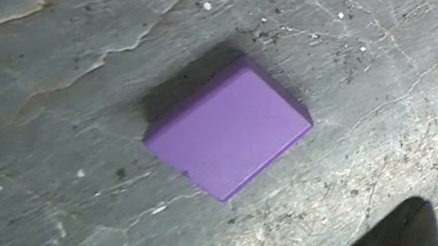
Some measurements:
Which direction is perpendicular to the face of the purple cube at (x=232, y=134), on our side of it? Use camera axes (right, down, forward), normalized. (-0.01, 0.32, -0.95)
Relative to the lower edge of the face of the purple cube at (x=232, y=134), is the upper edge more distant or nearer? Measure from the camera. nearer
